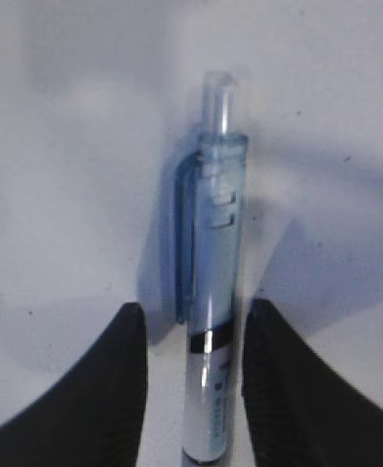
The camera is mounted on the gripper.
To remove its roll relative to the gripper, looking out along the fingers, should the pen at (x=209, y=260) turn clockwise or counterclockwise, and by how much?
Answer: turn it counterclockwise by 2°
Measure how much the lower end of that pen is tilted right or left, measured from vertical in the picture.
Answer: left by 3°
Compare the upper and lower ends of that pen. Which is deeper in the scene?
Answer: lower
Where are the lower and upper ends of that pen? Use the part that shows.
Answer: (x=199, y=464) and (x=219, y=74)
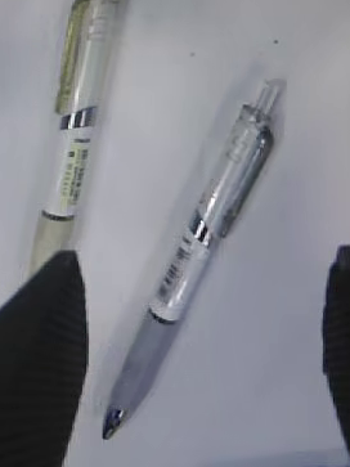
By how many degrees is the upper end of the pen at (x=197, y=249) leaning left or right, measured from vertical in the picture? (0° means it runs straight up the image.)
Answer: right by 26°
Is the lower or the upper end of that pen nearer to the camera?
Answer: upper
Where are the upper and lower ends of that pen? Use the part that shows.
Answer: (x=279, y=80) and (x=106, y=438)
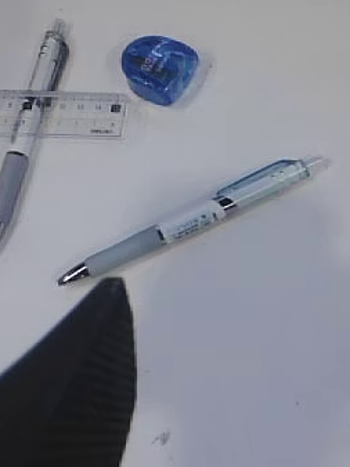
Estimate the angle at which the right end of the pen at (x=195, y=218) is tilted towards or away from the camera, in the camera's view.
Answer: away by 3°
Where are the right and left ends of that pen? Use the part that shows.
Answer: (x=323, y=154) and (x=59, y=285)
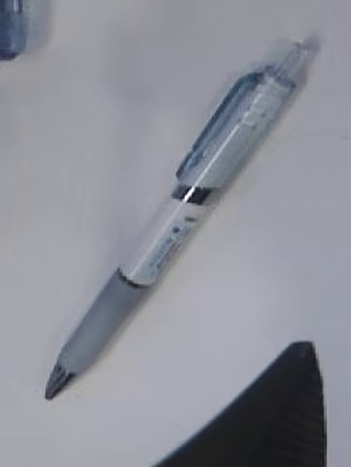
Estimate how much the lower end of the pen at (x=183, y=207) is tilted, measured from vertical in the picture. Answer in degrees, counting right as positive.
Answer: -35
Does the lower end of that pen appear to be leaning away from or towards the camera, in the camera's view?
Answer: away
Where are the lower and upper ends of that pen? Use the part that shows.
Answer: (x=50, y=400) and (x=301, y=36)
